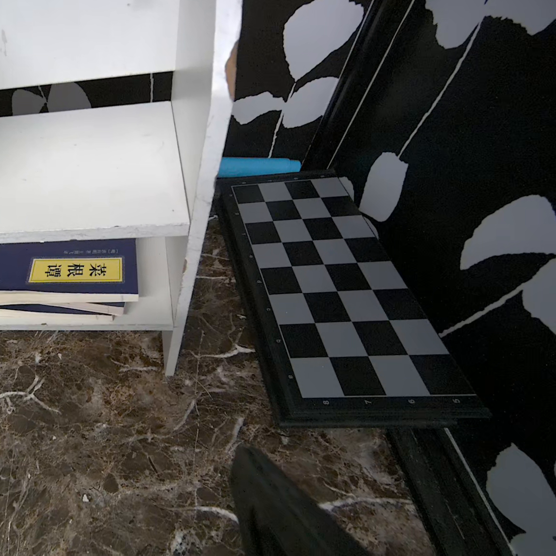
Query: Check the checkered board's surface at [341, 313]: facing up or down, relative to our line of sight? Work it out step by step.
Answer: Normal (right, down, forward): (0.30, -0.60, -0.75)
Result: up
